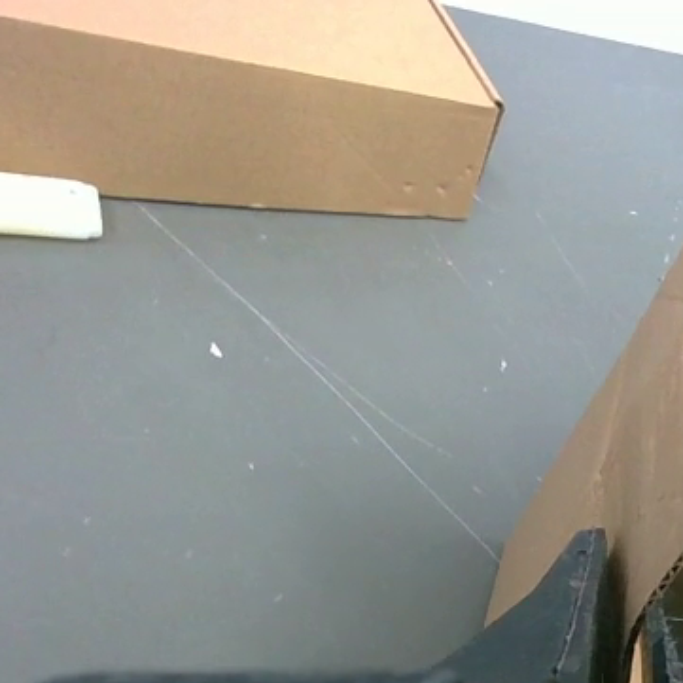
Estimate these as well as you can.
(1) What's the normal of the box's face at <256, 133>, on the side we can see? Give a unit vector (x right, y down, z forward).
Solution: x=0.28, y=0.64, z=-0.71
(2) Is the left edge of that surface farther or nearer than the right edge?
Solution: Nearer
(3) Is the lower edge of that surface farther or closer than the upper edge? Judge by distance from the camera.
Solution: Farther
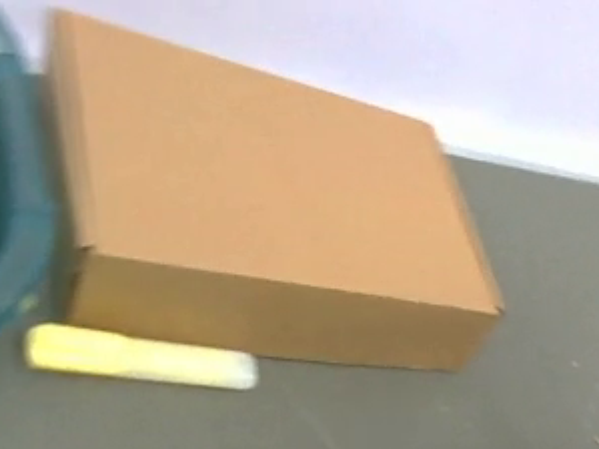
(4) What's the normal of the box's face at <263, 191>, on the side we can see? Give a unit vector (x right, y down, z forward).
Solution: x=0.39, y=-0.68, z=-0.63
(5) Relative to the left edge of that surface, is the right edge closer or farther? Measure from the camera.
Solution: Farther
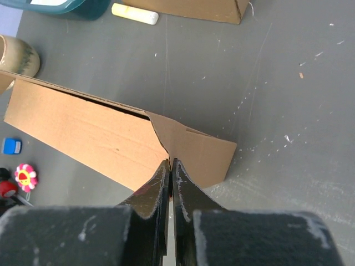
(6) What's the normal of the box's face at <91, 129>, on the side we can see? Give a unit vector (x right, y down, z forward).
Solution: x=-0.42, y=-0.16, z=-0.89
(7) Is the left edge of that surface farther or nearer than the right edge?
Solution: Farther
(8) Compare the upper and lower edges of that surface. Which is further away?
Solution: The upper edge
